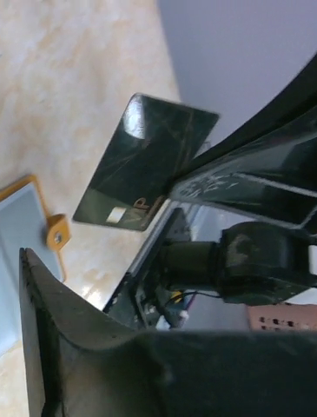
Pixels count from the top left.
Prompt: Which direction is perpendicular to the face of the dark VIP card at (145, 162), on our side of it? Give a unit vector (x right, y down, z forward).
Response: x=0.39, y=0.55, z=-0.74

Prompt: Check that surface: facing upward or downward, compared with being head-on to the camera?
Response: downward

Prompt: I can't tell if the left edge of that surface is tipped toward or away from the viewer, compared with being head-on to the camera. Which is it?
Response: toward the viewer

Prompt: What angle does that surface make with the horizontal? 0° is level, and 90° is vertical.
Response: 53 degrees

